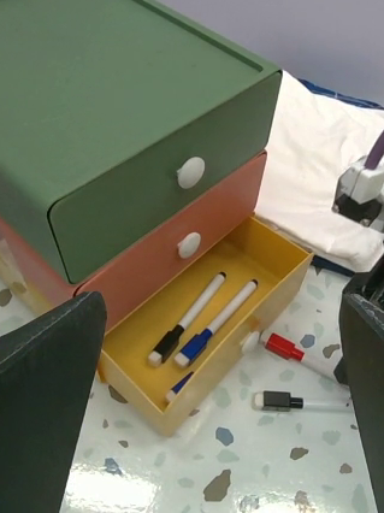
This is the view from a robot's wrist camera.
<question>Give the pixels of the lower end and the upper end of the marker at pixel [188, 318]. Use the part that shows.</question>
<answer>[150, 365] and [224, 273]</answer>
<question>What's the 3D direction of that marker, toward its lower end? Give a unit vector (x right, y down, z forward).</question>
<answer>[-0.55, 0.61, -0.57]</answer>
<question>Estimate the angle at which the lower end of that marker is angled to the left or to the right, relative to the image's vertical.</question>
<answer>left by 39 deg</answer>
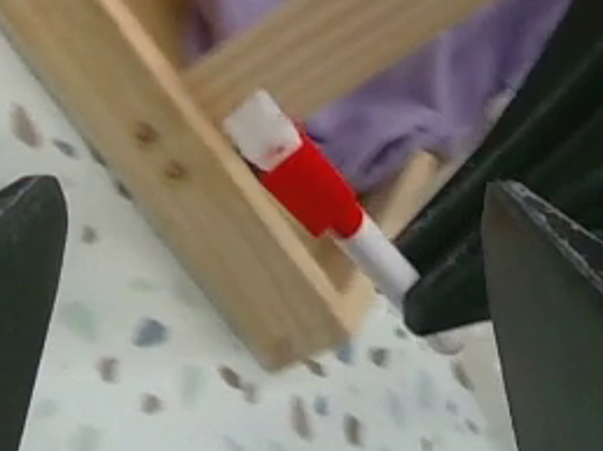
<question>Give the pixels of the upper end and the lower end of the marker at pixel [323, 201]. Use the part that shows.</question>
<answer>[237, 109] and [412, 296]</answer>
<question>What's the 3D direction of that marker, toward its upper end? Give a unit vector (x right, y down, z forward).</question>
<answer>[-0.43, -0.41, -0.80]</answer>
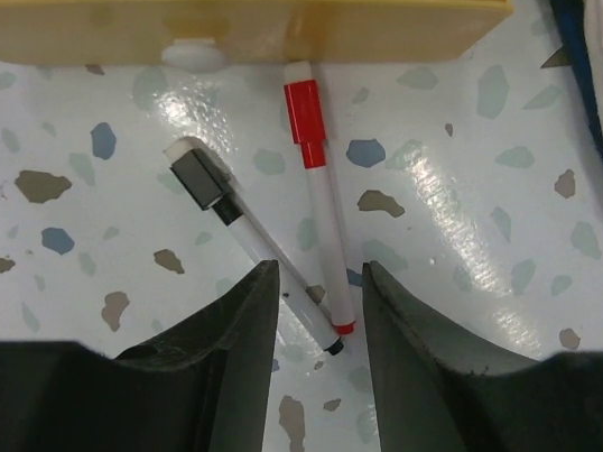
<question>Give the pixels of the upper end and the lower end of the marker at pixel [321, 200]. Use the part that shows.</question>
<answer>[295, 62] and [347, 334]</answer>
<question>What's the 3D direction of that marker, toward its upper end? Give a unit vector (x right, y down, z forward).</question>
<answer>[-0.19, -0.94, -0.27]</answer>
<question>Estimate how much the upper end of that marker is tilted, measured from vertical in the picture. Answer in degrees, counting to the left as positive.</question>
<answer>11</answer>
